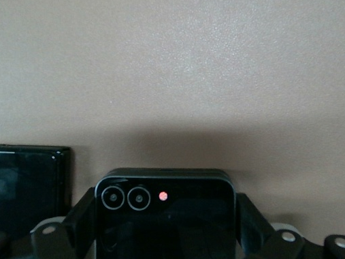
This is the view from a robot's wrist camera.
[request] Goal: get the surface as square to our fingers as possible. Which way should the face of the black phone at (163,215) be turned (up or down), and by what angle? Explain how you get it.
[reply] Normal (right, down, forward): x=-0.09, y=0.11, z=-0.99
Fingers: x=0.05, y=-0.20, z=0.98
Result: Turn it down by 6 degrees
